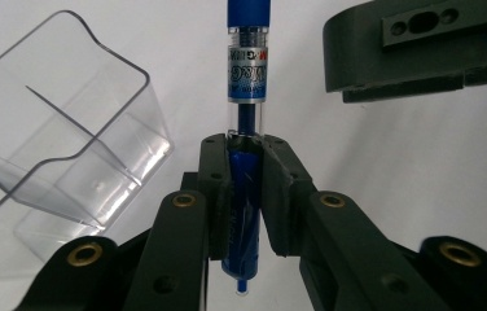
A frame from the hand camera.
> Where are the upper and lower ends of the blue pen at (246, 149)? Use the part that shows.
(249, 0) and (243, 294)
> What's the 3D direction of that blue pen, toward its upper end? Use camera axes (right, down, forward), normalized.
[0.02, -0.99, -0.17]
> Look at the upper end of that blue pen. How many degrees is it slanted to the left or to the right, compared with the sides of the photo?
to the right by 1°
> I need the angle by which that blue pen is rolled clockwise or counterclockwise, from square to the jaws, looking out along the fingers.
0°
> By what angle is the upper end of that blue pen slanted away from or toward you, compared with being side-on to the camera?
toward me by 11°
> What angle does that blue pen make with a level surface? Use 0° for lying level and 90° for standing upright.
31°
